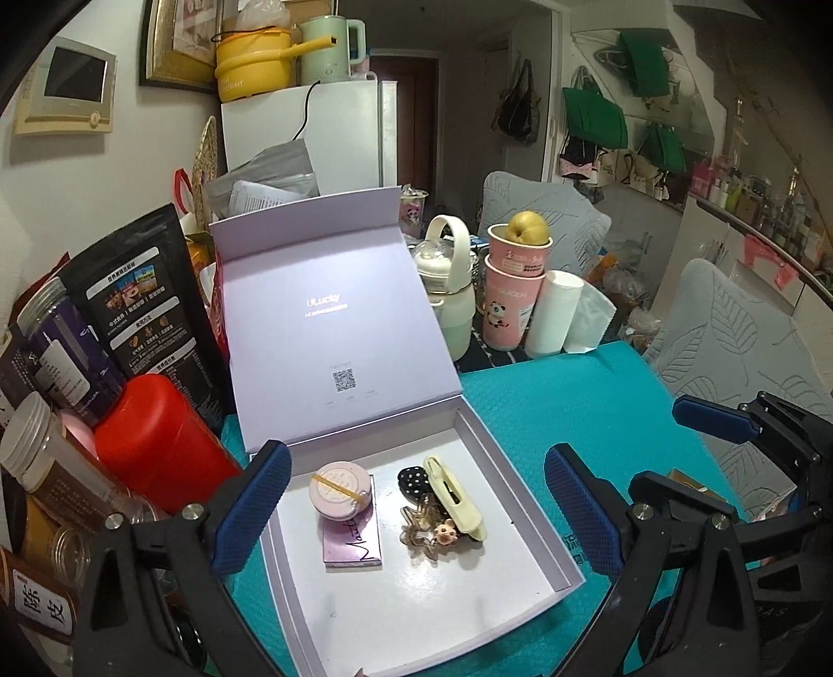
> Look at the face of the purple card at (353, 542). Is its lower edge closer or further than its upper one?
Closer.
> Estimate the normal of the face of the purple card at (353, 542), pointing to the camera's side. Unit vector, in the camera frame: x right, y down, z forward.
(0.03, -0.77, -0.64)
